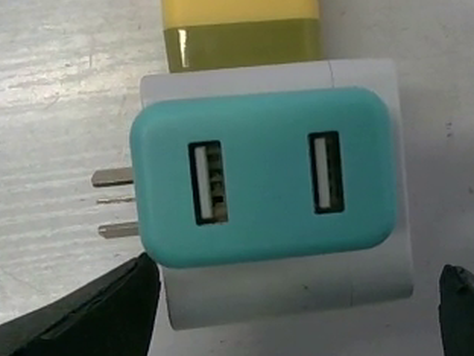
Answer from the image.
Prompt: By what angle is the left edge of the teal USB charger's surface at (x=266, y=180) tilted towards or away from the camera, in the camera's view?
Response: 4 degrees towards

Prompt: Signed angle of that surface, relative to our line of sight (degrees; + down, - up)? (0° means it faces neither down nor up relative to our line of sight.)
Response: 2

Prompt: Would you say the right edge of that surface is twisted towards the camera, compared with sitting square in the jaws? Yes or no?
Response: No

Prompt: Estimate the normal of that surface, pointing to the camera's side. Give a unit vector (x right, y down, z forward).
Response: (0.03, 0.03, -1.00)

